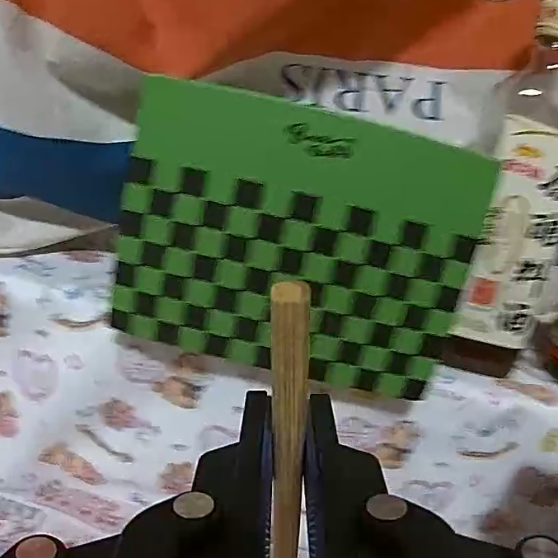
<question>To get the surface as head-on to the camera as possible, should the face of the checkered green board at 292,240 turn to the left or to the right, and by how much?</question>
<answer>Turn it 2° to the right.</answer>
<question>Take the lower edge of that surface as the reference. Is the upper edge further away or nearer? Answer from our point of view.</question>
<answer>Nearer.</answer>
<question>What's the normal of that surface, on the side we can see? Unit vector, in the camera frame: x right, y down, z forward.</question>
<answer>[-0.06, 0.31, -0.95]</answer>
